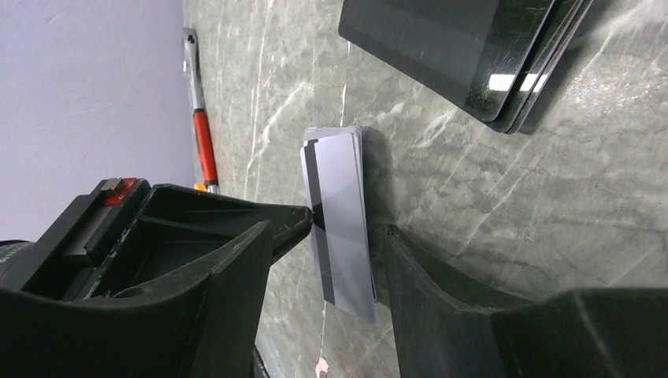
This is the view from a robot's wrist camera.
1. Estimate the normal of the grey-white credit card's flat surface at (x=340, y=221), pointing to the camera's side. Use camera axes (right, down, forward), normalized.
(-0.78, 0.20, -0.59)
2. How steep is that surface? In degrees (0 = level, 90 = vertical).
8 deg.
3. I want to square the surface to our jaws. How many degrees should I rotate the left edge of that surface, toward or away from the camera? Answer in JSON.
{"turn": "toward", "degrees": 50}
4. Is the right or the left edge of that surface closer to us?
Right.
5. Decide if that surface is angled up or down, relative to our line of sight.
Down.
